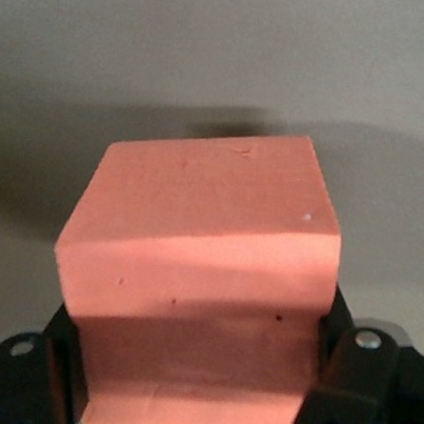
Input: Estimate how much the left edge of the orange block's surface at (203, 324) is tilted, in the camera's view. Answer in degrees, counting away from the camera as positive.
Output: 2
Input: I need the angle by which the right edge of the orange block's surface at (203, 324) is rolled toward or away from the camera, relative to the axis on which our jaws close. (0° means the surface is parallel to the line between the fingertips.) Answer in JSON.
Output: {"direction": "away", "degrees": 1}
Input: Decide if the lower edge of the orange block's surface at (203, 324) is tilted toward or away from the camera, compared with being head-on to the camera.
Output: away
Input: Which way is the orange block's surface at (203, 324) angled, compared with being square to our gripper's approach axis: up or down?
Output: down
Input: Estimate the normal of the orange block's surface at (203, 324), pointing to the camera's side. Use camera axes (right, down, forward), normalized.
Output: x=-0.02, y=0.48, z=-0.88
